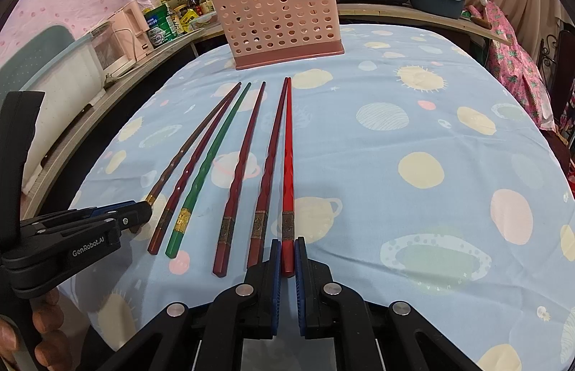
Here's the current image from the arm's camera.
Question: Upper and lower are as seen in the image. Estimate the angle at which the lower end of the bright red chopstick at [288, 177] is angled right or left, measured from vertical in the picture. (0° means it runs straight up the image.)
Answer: 0°.

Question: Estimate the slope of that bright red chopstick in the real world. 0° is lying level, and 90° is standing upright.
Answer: 1°.

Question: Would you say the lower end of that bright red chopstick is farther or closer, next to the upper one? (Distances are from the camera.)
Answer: Closer.

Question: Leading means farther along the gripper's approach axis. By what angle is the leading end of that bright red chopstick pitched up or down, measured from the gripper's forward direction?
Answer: 38° up.

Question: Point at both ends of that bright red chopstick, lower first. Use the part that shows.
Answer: [287, 277] and [289, 78]

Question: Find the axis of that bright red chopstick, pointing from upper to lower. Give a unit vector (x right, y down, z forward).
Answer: (-0.01, 0.78, -0.63)

